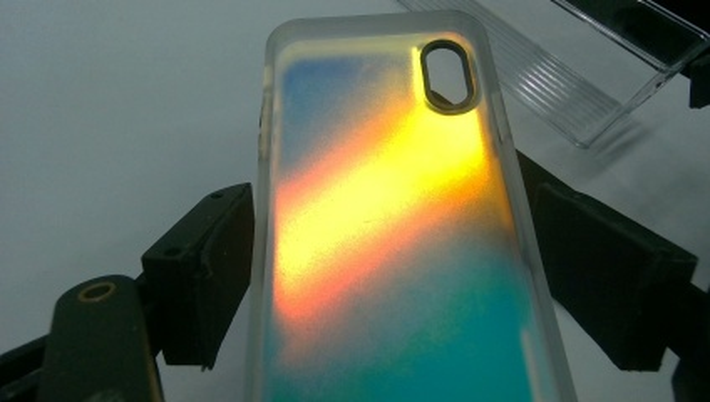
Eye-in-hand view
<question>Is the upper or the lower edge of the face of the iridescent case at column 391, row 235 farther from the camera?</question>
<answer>upper</answer>
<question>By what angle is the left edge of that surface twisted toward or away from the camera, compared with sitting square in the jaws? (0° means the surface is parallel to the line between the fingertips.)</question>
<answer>3° away</answer>
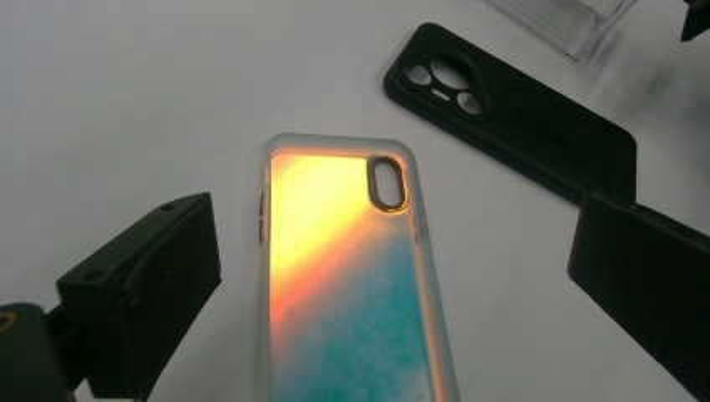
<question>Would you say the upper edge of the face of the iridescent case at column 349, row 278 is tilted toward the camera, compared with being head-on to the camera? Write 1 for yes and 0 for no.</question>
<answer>0</answer>
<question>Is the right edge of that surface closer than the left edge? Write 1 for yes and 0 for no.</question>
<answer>0</answer>
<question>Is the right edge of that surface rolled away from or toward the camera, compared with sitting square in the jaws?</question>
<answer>away</answer>
